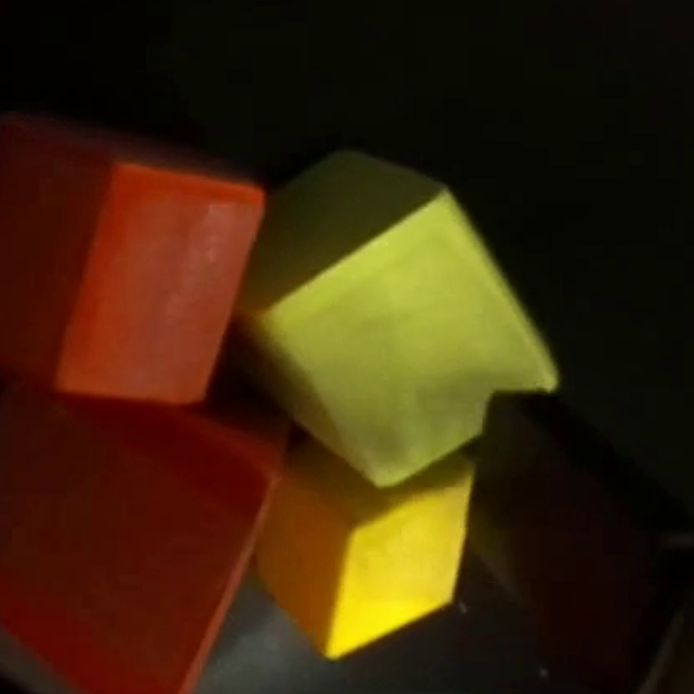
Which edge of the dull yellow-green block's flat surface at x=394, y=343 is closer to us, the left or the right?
the left edge
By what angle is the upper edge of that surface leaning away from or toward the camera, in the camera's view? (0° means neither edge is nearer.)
19 degrees toward the camera
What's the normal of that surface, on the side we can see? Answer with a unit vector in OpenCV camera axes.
[0.40, 0.30, -0.86]
